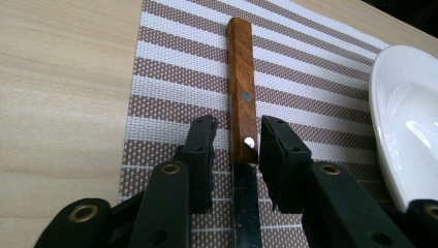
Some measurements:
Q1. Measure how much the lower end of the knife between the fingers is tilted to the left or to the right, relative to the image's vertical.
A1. right by 2 degrees

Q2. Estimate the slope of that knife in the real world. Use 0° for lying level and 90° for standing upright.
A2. 2 degrees

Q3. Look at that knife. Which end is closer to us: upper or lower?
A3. lower

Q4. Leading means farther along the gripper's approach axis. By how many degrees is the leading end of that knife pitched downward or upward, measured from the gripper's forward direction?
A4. up by 48 degrees

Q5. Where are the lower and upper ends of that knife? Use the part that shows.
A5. (246, 247) and (240, 17)

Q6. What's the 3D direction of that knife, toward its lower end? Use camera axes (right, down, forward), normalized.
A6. [-0.02, 0.92, -0.39]

